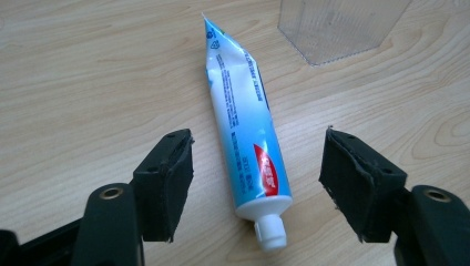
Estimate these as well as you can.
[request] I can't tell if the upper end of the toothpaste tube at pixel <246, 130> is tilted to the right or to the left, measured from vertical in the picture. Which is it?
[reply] To the left
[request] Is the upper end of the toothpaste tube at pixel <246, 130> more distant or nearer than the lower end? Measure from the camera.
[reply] More distant
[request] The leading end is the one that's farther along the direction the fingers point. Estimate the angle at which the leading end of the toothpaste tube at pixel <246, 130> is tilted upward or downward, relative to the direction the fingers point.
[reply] Upward by 40°
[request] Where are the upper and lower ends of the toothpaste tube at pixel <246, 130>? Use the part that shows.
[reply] <217, 12> and <275, 249>
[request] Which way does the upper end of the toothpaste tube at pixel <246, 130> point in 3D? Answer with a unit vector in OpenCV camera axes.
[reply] x=-0.18, y=-0.83, z=0.53
